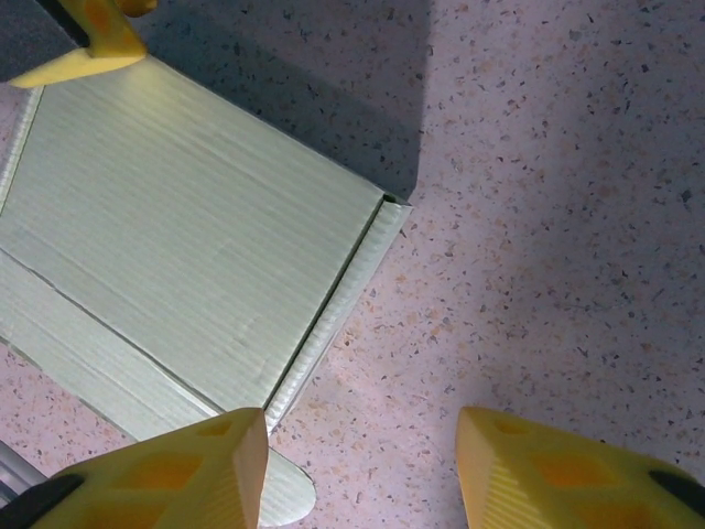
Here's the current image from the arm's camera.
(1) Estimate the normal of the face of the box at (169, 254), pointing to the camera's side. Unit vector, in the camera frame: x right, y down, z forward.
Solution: x=-0.24, y=0.11, z=-0.96
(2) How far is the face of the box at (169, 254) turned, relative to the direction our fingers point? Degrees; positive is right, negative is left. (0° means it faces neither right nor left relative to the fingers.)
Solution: -14
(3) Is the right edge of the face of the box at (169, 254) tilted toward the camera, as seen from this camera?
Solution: yes
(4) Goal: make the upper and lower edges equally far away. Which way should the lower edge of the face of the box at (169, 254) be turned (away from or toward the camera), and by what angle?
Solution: turn it 6 degrees toward the camera
